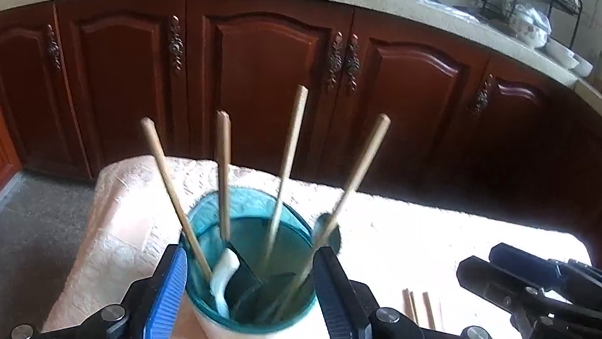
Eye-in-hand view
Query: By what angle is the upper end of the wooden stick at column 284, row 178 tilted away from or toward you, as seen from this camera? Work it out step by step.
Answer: Ends: upper column 303, row 86; lower column 263, row 270
Axis, lower to upper (right, down, forward): (0.22, -0.95, -0.21)
Result: Toward by 16°
